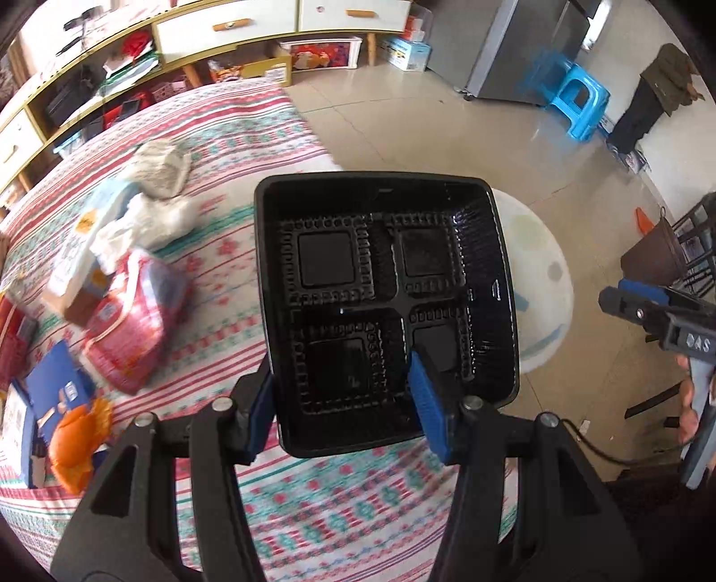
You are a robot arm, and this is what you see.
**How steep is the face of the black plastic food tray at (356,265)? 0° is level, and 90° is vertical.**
18°

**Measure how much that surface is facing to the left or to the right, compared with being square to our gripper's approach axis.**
right by 8°

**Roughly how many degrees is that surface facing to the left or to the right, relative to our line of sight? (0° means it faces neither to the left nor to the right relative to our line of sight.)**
right by 10°

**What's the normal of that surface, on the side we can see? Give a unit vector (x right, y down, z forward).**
(0.18, -0.06, -0.98)

